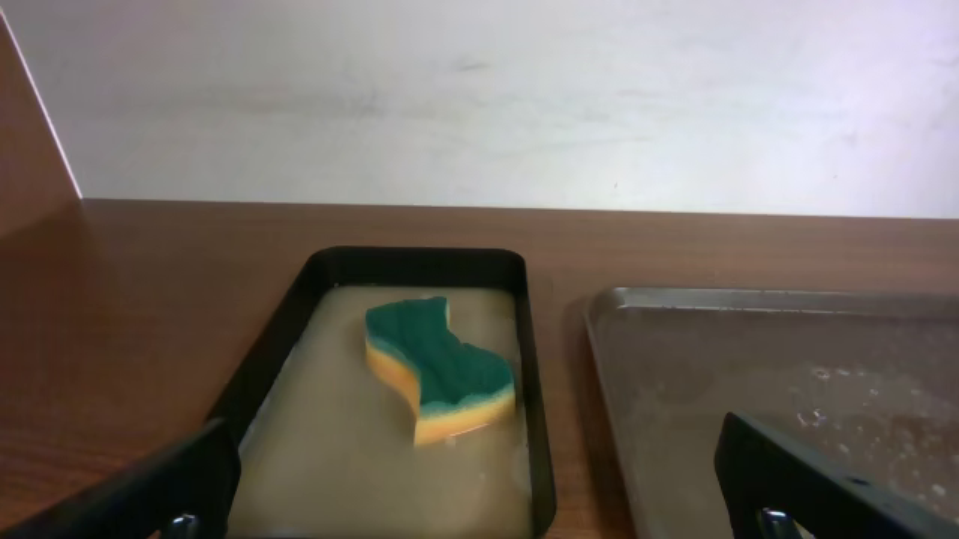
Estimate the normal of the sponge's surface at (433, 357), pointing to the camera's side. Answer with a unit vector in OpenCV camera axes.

(0.00, -0.85, -0.53)

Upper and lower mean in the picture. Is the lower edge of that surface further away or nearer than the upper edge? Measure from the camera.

Nearer.

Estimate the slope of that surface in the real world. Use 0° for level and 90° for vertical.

2 deg.

